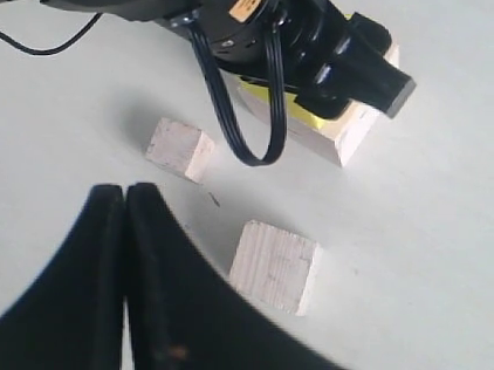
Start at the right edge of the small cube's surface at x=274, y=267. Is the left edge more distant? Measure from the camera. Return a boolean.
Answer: True
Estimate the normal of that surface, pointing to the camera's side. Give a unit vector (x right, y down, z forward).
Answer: [-0.19, -0.20, -0.96]
